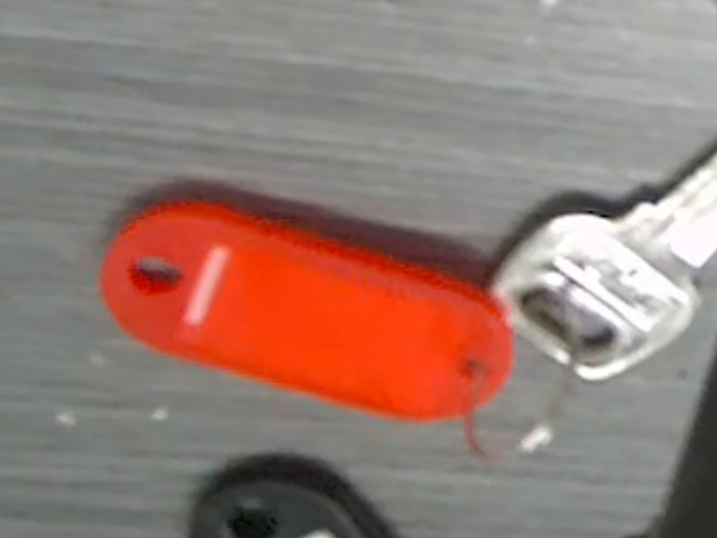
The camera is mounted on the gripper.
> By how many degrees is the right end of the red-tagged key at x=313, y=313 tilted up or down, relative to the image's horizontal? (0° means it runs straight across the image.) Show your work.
Ends: right x=506, y=379; left x=112, y=244
Result: down by 19°
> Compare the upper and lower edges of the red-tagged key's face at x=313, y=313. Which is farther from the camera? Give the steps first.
Normal (right, down, forward): [-0.18, 0.72, -0.67]
Result: the lower edge
